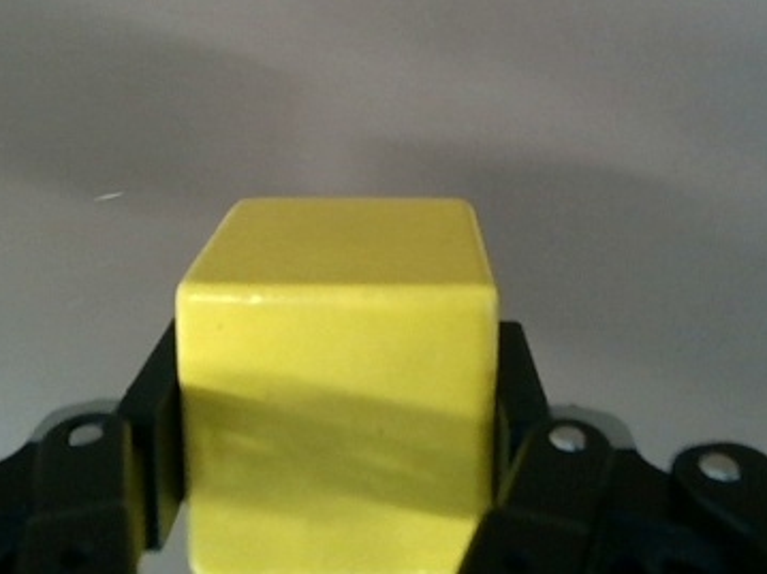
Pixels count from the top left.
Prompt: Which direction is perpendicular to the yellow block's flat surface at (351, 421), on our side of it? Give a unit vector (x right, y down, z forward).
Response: x=-0.01, y=0.35, z=-0.94

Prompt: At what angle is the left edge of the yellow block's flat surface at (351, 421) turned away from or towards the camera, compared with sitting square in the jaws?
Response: Towards the camera by 1 degree.

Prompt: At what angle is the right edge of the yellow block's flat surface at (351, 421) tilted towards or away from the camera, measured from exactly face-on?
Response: Towards the camera by 3 degrees.

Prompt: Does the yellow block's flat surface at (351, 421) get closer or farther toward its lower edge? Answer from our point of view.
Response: Farther.

